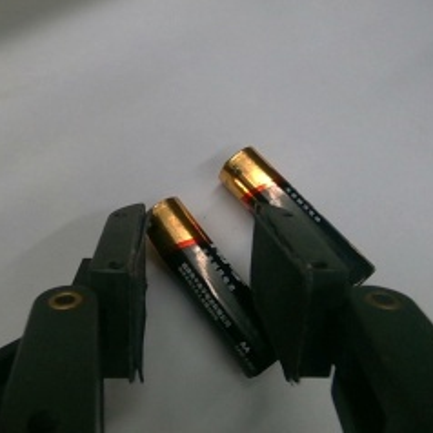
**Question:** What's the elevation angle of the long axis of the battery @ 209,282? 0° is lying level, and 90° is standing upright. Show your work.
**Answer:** Ends: lower 268,367; upper 156,204
Axis, upper to lower (right, down, forward): (0.57, 0.78, -0.26)
Up: (0.19, -0.43, -0.88)
Result: 0 deg.

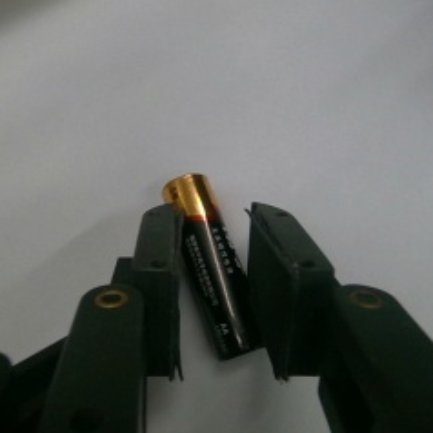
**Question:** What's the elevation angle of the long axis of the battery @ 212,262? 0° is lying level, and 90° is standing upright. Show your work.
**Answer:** Ends: lower 238,356; upper 187,174
Axis, upper to lower (right, down, forward): (0.27, 0.92, -0.30)
Up: (0.16, -0.40, -0.90)
Result: 3 deg.

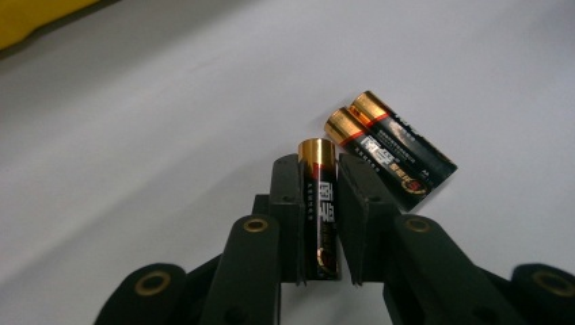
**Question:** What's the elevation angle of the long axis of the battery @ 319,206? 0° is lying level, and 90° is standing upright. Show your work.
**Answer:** Ends: upper 316,138; lower 322,279
Axis, lower to upper (right, down, forward): (0.00, -0.93, 0.38)
Up: (0.01, -0.43, -0.90)
Result: 3 deg.

